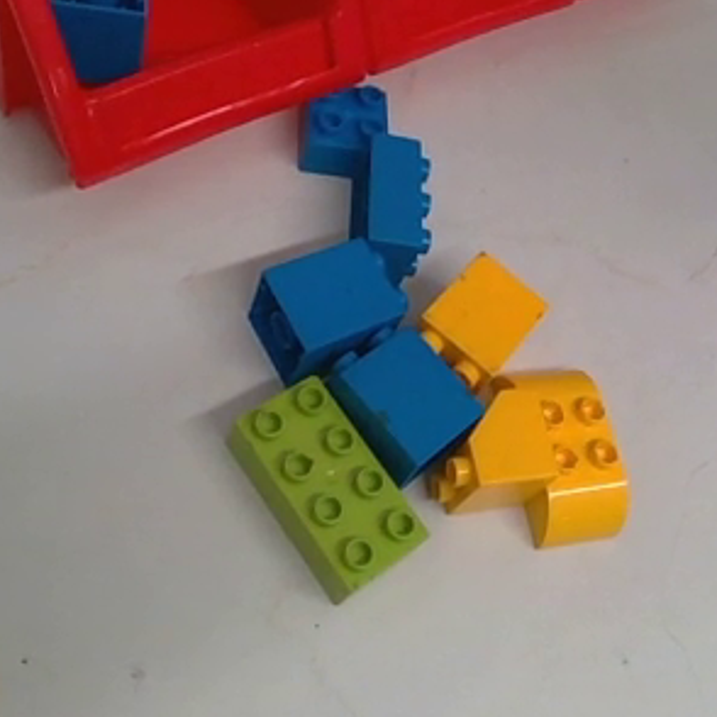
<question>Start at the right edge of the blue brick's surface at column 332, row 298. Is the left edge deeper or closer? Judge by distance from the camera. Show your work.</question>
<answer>Normal (right, down, forward): (0.24, -0.44, -0.87)
Result: Closer</answer>
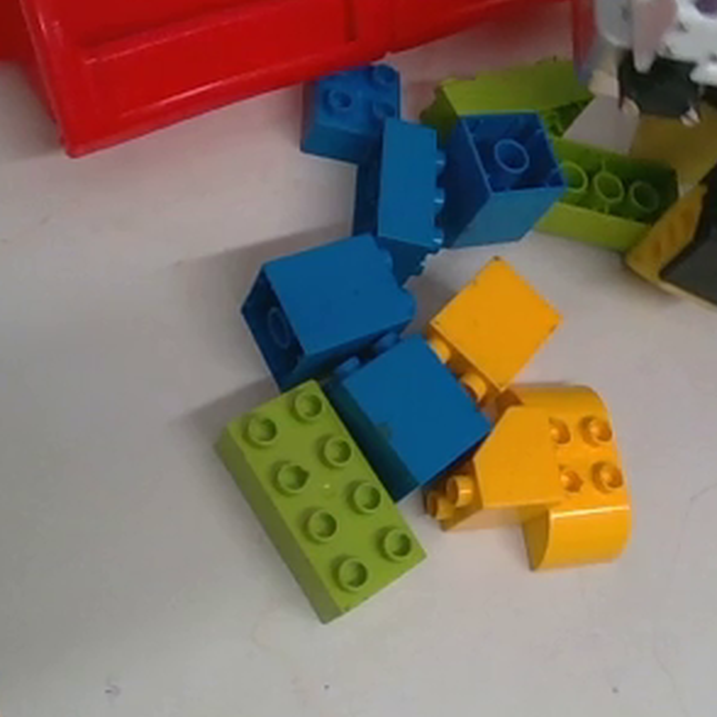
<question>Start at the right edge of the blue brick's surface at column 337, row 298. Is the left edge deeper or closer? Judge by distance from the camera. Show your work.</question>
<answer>Normal (right, down, forward): (0.30, -0.39, -0.87)
Result: Closer</answer>
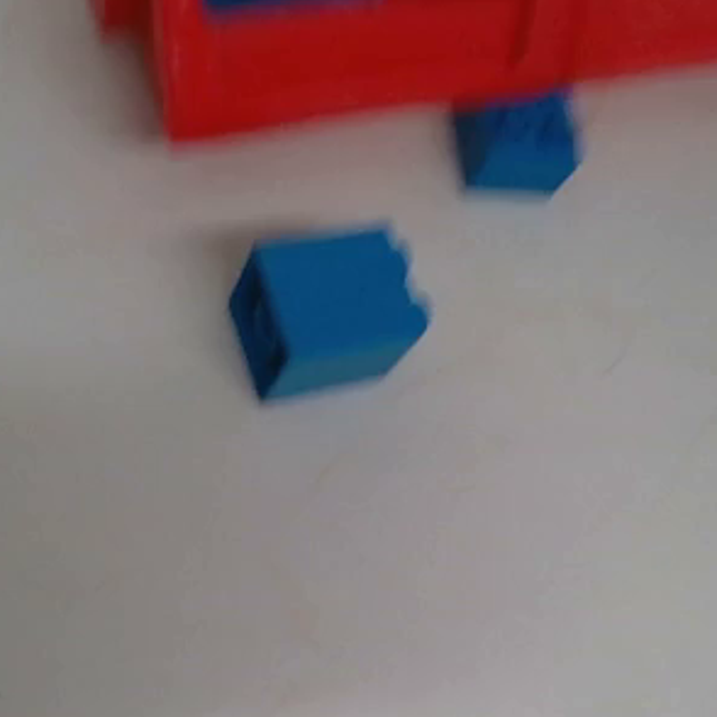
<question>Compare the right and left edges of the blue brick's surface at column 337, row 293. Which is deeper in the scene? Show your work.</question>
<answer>Normal (right, down, forward): (0.34, -0.37, -0.87)
Result: The right edge</answer>
